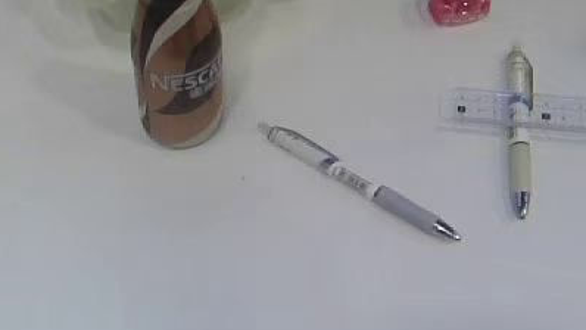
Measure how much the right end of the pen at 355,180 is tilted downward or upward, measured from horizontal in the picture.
Downward by 31°.
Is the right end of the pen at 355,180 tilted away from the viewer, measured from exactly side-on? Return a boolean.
False
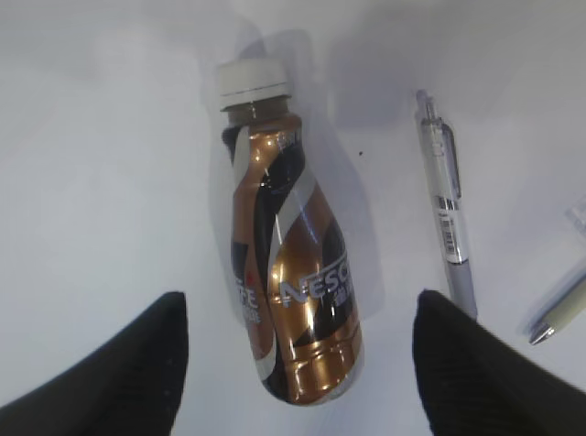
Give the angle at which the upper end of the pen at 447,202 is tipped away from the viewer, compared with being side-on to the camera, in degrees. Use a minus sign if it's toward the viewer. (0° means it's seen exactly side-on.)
-21
